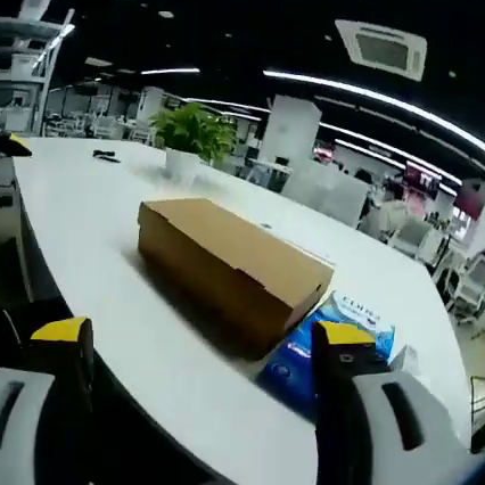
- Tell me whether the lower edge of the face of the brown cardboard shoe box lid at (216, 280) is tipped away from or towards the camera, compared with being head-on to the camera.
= Away
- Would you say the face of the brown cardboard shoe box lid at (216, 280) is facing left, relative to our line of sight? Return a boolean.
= True
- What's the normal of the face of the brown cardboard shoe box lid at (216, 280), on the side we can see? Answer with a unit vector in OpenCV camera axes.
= [-0.57, 0.19, -0.80]
